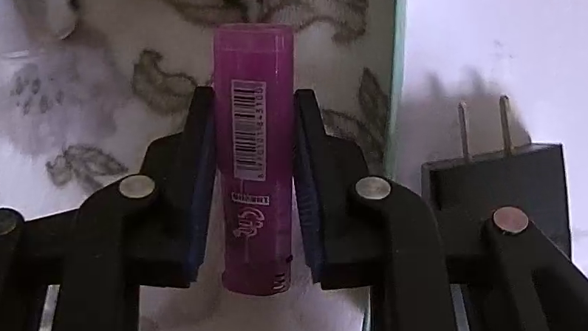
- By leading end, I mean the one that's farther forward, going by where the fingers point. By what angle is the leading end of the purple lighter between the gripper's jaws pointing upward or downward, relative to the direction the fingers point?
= Up by 74°
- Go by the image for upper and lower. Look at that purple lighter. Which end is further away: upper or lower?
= Lower
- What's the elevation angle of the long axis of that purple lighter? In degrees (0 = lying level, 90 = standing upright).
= 15°
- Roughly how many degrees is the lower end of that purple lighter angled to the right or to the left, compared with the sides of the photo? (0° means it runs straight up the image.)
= Right by 2°
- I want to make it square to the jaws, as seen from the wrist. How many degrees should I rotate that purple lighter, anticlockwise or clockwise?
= Turn it clockwise by 2°
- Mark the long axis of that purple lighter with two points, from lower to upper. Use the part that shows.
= (260, 295) and (251, 24)
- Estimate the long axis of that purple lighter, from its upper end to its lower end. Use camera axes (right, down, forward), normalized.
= x=0.02, y=0.93, z=0.38
